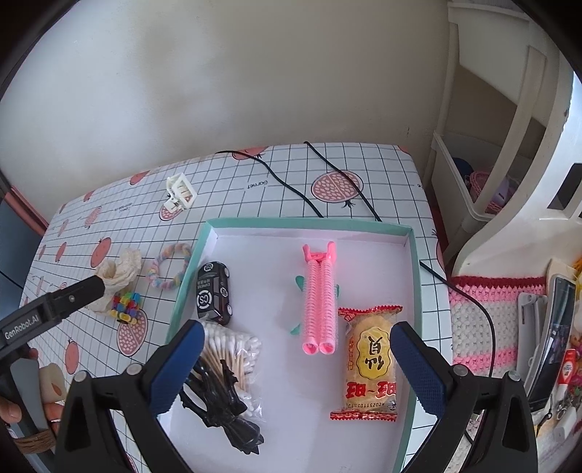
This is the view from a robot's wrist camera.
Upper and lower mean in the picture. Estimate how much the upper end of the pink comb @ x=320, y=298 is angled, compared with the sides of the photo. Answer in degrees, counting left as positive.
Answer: 1
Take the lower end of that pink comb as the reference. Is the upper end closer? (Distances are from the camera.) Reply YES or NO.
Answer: NO
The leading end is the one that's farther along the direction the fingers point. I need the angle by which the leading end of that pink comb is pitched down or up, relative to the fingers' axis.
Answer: Up by 31°.
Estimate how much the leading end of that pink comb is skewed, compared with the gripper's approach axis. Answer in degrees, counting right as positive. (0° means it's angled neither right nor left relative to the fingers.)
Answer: 4
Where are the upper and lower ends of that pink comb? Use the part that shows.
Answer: x=319, y=241 and x=321, y=354
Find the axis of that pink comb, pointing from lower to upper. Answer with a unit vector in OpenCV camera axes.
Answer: [0.07, -0.65, 0.75]
